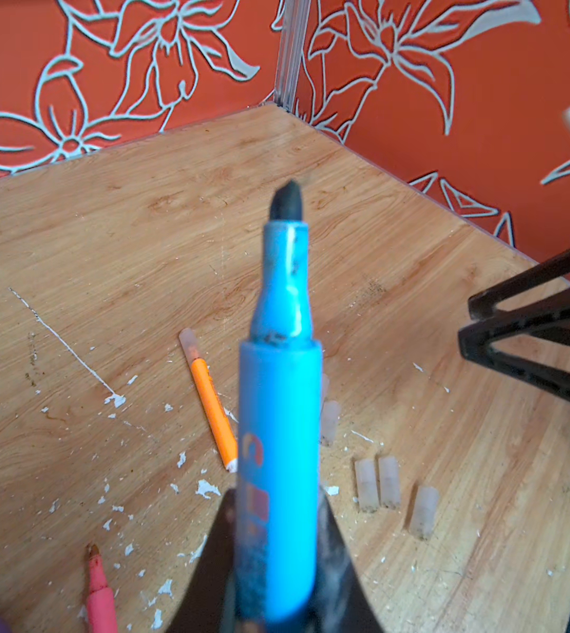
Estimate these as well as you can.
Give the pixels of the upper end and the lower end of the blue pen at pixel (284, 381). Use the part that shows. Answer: (282, 181) and (287, 632)
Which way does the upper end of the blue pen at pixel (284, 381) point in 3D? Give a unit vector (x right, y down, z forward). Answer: [-0.01, -1.00, -0.02]
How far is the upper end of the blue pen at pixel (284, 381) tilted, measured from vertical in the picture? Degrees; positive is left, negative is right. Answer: 1
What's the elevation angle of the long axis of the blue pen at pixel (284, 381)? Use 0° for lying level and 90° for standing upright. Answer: 40 deg
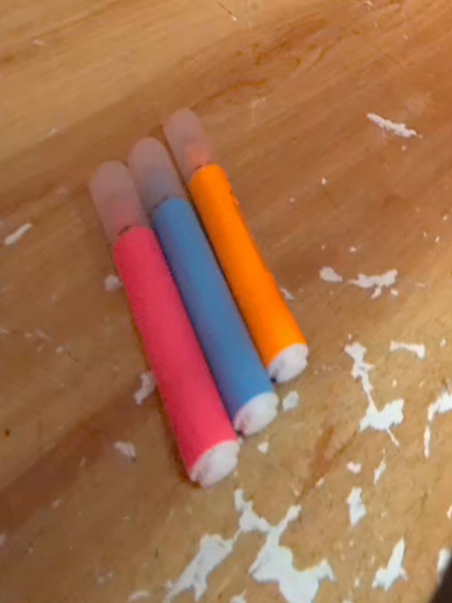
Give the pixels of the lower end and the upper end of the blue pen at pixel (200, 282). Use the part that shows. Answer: (261, 429) and (141, 139)
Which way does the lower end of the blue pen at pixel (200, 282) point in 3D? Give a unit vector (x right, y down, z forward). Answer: [0.39, 0.76, -0.52]
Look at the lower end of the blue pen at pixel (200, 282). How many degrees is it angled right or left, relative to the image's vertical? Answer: 23 deg right
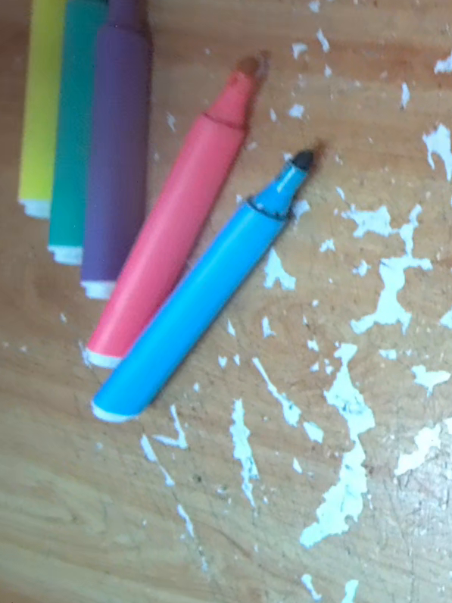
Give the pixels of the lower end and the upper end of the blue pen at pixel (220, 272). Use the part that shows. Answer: (106, 421) and (313, 152)
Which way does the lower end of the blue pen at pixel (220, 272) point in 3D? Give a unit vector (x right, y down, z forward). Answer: [-0.46, 0.72, 0.52]
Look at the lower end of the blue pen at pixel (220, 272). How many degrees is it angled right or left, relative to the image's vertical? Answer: 38 deg left
